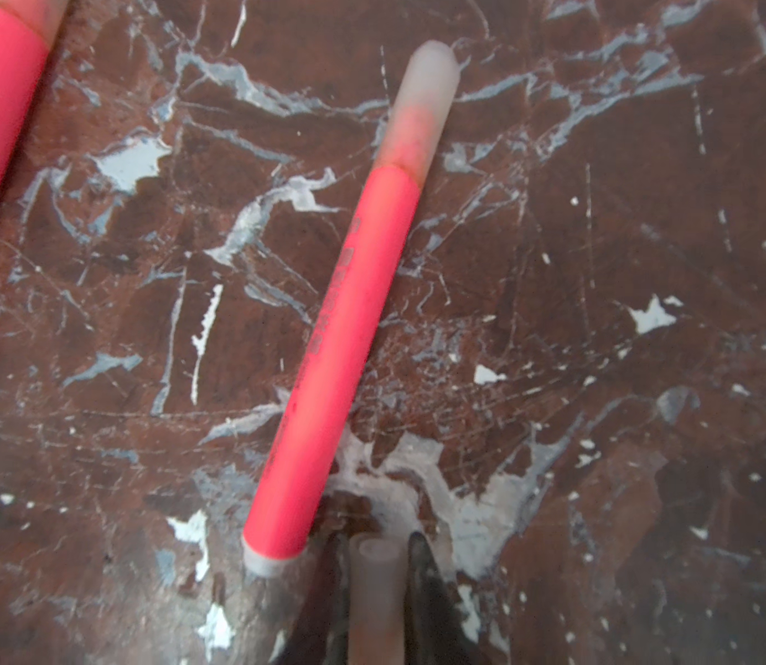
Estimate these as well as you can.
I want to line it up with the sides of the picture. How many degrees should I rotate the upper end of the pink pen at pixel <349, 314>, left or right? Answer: Turn it left by 19 degrees
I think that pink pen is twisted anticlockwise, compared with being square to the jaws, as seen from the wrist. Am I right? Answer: No
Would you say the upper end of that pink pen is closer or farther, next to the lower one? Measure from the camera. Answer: Farther
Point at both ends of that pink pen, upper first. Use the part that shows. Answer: <440, 43> and <261, 575>
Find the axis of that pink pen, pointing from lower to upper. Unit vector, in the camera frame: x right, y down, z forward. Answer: [0.33, -0.94, 0.09]
